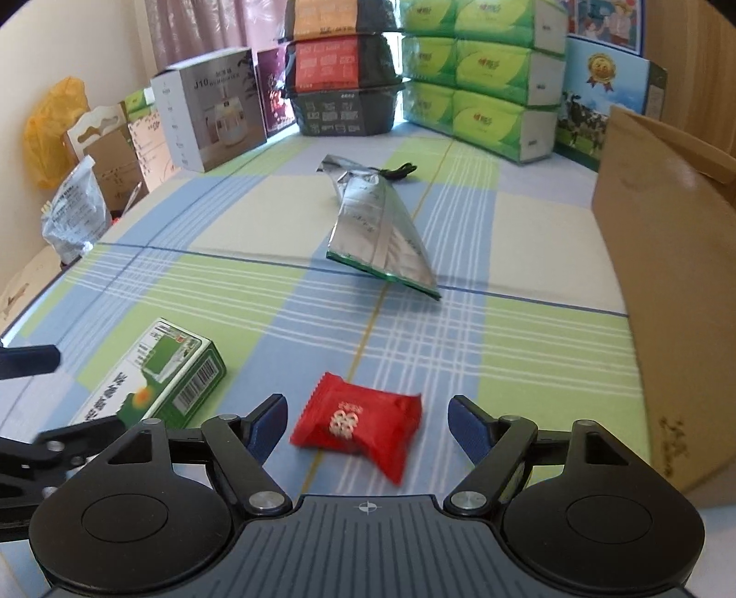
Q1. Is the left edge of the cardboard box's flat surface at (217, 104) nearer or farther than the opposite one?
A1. nearer

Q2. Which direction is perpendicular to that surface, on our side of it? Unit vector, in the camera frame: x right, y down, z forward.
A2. x=0.79, y=0.40, z=-0.46

